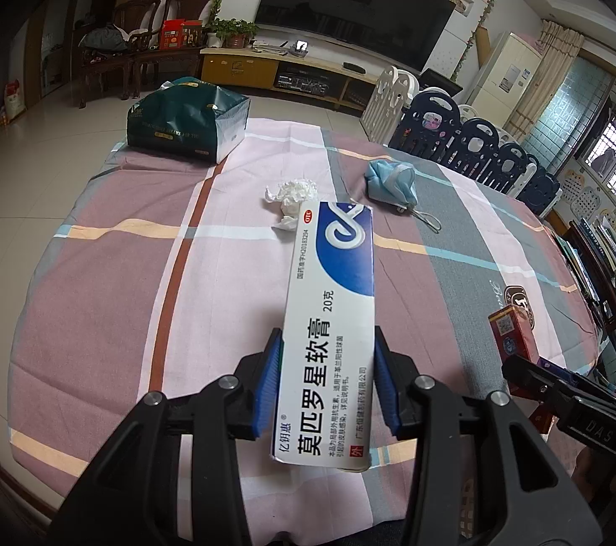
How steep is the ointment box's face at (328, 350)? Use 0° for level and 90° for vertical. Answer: 19 degrees
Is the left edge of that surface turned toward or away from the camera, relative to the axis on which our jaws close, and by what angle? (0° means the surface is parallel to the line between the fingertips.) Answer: 0 degrees
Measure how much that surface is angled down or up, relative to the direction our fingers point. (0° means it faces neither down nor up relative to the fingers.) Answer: 44 degrees up
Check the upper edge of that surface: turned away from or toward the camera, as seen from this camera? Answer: away from the camera
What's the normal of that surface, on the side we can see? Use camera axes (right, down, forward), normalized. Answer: [-0.05, -0.46, -0.88]
